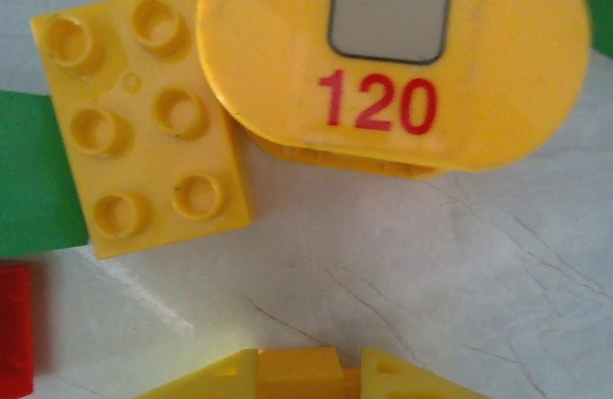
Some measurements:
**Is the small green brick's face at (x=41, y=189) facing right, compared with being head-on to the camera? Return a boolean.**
true

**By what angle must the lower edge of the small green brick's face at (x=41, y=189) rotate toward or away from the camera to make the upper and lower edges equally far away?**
turn it away from the camera by 3 degrees

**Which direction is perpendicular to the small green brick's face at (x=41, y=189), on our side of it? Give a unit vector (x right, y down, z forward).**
x=0.70, y=-0.03, z=-0.71

